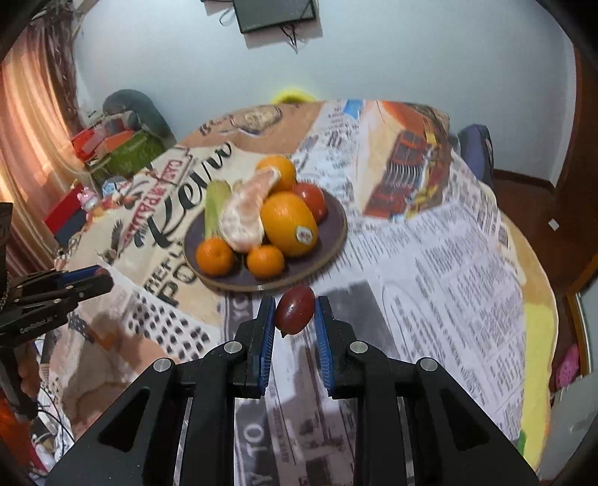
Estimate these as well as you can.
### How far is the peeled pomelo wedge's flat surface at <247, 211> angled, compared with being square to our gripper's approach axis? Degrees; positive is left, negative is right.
-6

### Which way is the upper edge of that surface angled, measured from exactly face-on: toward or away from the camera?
away

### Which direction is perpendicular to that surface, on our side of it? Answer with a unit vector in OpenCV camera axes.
[0.11, -0.45, -0.89]

